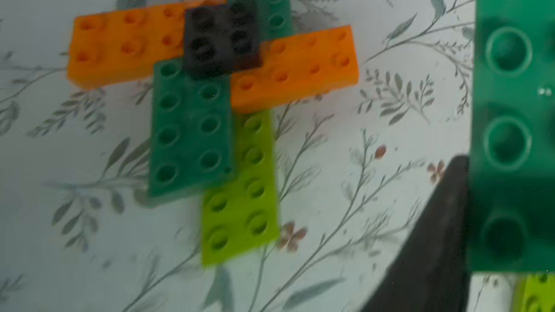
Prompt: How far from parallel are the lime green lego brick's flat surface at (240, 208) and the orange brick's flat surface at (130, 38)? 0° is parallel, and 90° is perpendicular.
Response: 4 degrees.

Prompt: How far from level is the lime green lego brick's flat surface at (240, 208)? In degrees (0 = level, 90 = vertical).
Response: 3 degrees.

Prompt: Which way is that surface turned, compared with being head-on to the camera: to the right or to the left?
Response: Left.

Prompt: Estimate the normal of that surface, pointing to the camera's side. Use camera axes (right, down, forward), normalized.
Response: x=-0.17, y=-0.20, z=-0.96

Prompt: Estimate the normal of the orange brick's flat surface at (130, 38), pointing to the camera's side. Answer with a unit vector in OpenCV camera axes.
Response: x=-0.13, y=-0.14, z=-0.98

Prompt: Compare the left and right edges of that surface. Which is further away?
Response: Left.

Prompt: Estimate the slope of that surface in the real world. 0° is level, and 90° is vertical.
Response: 3 degrees.

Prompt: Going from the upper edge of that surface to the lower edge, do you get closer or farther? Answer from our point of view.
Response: Closer.

